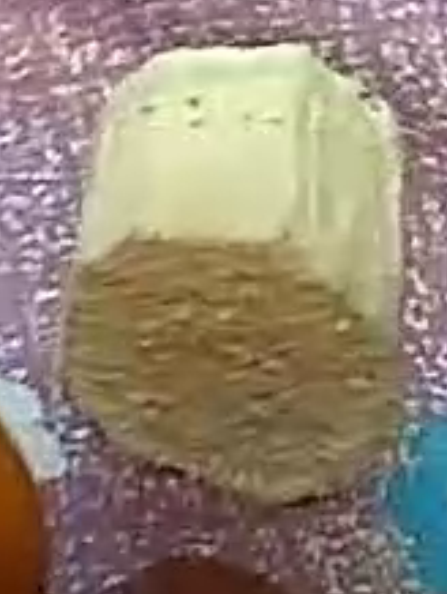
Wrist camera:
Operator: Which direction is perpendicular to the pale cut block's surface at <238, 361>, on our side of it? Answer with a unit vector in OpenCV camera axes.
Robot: (-0.17, 0.67, -0.72)
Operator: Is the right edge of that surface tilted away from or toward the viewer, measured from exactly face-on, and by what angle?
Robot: 13 degrees toward
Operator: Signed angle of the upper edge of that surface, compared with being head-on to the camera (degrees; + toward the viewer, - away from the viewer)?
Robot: 45
